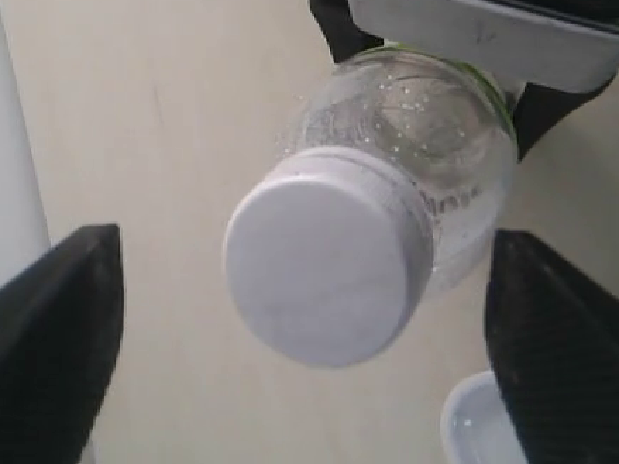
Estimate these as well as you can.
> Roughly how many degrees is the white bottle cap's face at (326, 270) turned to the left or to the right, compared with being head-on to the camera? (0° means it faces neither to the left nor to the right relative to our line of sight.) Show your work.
Normal (right, down, forward): [-0.45, 0.23, -0.86]
Result: left by 26 degrees
